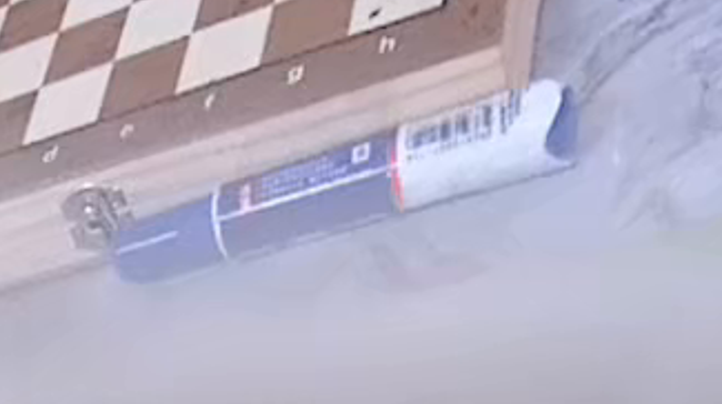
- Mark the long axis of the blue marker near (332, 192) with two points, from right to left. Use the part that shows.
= (574, 116) and (111, 262)
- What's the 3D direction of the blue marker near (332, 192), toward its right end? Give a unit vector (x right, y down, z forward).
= [0.93, -0.20, -0.32]
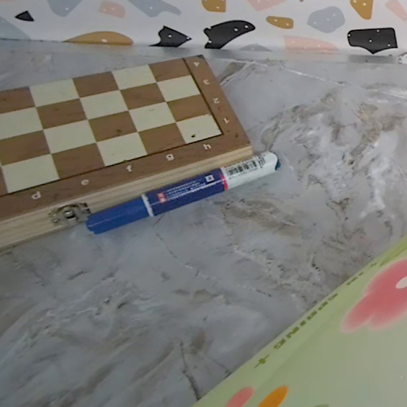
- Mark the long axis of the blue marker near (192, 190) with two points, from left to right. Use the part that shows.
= (86, 226) and (278, 160)
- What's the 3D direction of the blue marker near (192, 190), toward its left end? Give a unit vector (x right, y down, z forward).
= [-0.94, 0.35, -0.04]
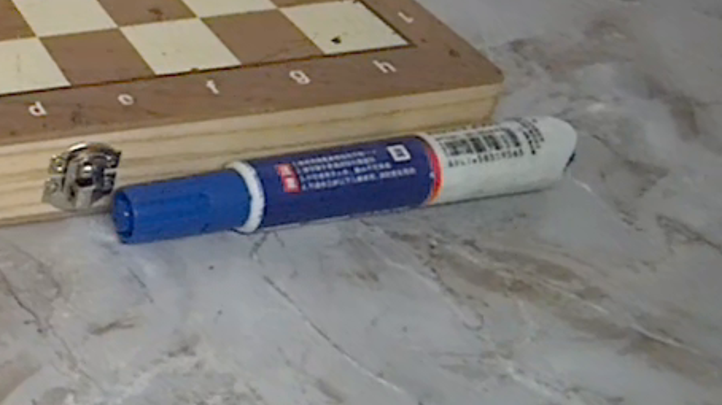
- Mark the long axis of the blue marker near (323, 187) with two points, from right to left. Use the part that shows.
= (578, 148) and (112, 220)
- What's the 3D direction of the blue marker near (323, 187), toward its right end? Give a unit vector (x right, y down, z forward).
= [0.82, -0.15, 0.55]
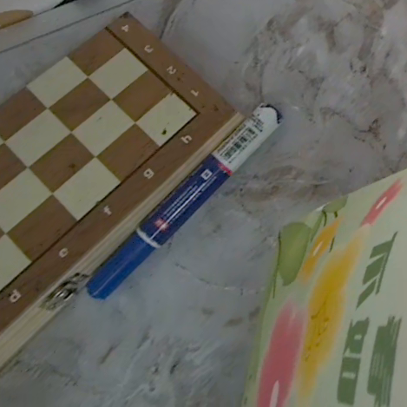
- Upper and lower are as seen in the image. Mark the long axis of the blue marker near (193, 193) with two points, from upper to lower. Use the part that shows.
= (276, 109) and (90, 295)
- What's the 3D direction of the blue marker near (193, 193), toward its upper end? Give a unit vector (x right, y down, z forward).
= [0.68, -0.72, -0.11]
